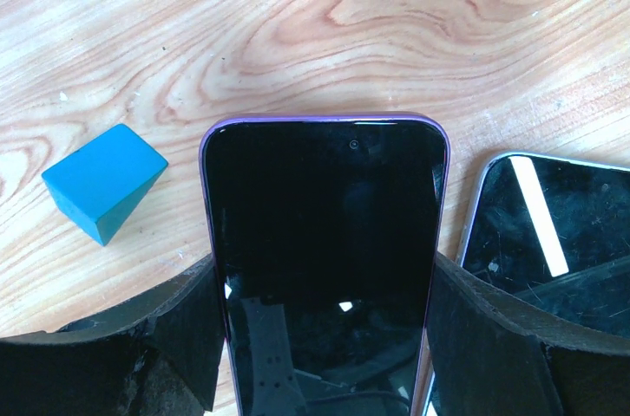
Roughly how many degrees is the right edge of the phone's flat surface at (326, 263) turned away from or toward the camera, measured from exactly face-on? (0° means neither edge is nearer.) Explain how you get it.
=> Normal (right, down, forward): [-0.01, 0.35, -0.94]
Result: Away by 2°
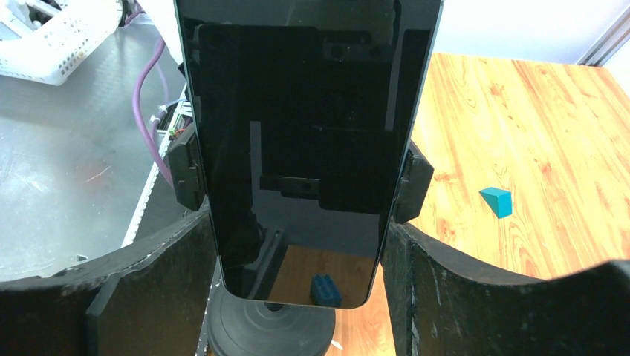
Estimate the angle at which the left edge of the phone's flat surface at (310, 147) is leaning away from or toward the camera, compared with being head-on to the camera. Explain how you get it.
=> Normal (right, down, forward): [-0.04, 0.53, -0.85]
Result: Away by 3°
